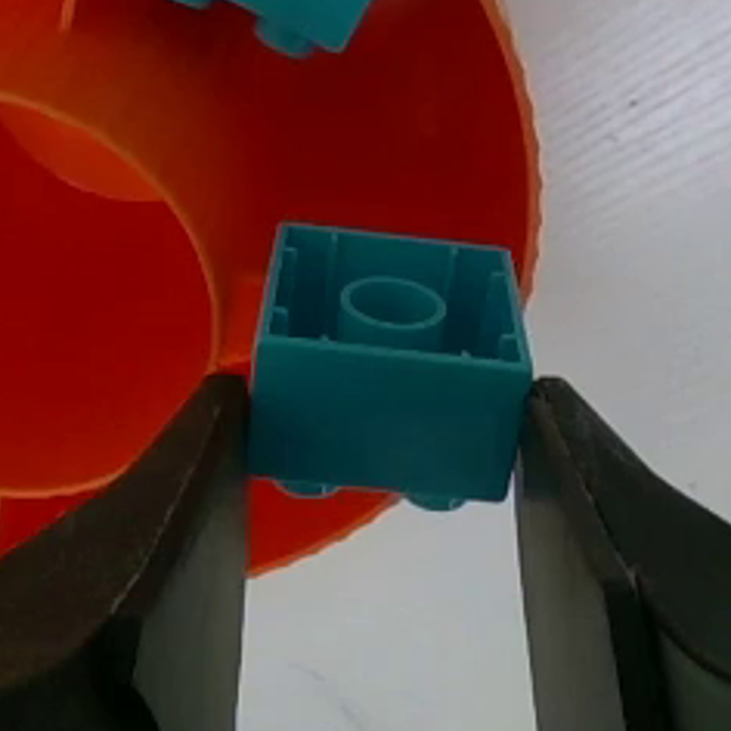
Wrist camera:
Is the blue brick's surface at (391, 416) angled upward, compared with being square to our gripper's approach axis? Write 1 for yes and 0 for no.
1

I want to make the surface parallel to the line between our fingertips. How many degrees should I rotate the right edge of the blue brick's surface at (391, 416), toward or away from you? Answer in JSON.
{"turn": "toward", "degrees": 1}

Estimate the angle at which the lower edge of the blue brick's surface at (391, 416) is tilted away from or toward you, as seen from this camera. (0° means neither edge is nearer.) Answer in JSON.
{"direction": "away", "degrees": 31}

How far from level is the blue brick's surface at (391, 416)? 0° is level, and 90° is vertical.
5 degrees

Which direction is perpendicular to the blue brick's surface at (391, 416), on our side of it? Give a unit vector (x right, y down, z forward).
[0.00, 0.48, -0.88]

